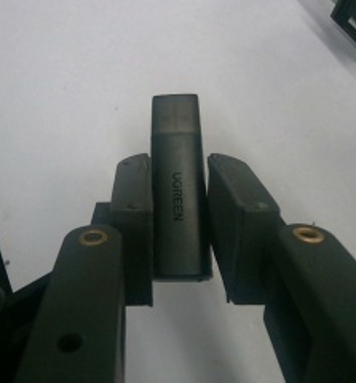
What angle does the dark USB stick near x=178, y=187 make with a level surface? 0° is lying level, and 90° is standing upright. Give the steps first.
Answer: Ends: upper x=170, y=95; lower x=186, y=279
Axis, lower to upper (right, down, forward): x=-0.08, y=-0.90, z=0.43
Up: x=-0.05, y=-0.39, z=-0.92
Result: 3 deg
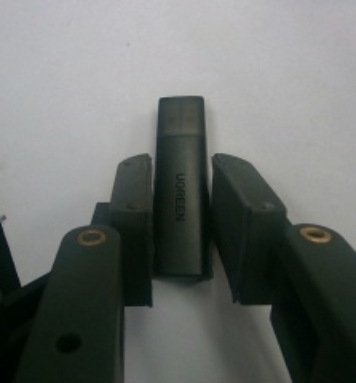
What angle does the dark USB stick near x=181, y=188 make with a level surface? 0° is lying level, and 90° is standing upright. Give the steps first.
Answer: Ends: lower x=182, y=279; upper x=179, y=97
Axis, upper to lower (right, down, forward): x=0.01, y=0.94, z=-0.34
Up: x=-0.06, y=-0.35, z=-0.93
Result: 1 deg
